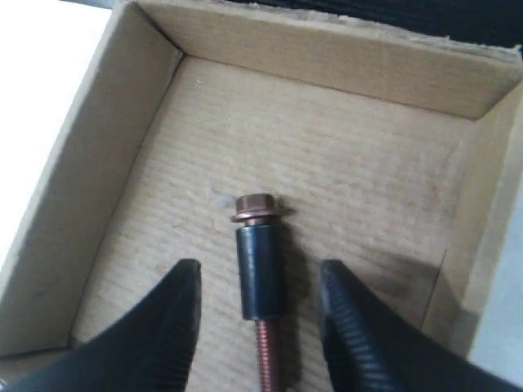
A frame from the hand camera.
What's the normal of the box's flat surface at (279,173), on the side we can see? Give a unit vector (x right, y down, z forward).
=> x=-0.30, y=-0.18, z=-0.94
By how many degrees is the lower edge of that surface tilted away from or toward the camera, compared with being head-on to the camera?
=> 14° toward
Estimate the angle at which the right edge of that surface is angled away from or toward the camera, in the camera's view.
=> 16° toward
